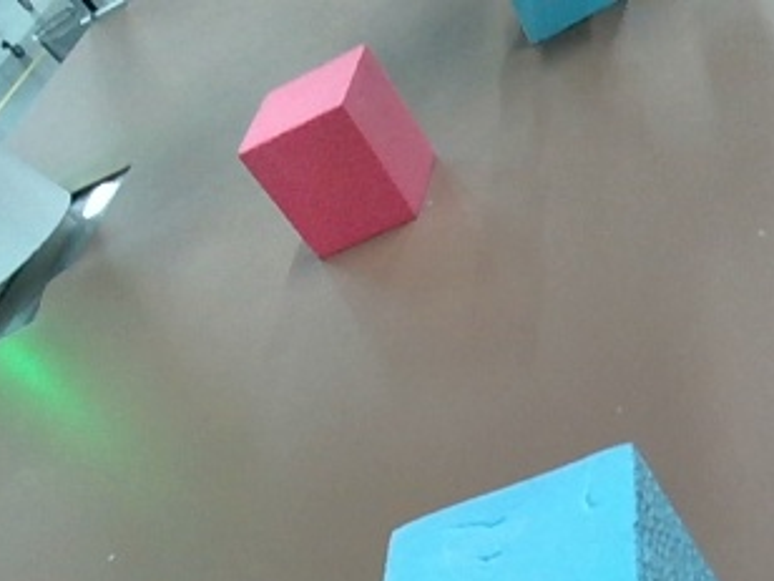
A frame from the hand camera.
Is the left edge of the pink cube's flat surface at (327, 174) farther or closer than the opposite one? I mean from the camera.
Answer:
farther
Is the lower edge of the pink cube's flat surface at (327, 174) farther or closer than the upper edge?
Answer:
farther
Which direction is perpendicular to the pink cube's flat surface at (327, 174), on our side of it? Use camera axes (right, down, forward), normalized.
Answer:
[-0.23, 0.54, -0.81]
